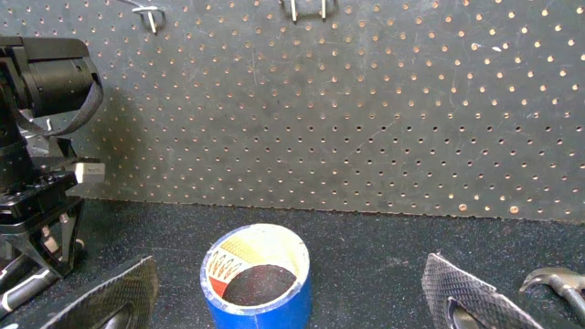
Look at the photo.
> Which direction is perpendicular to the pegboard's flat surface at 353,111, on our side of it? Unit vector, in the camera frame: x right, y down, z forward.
[-0.17, 0.34, -0.92]
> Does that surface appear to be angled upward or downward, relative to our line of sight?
downward
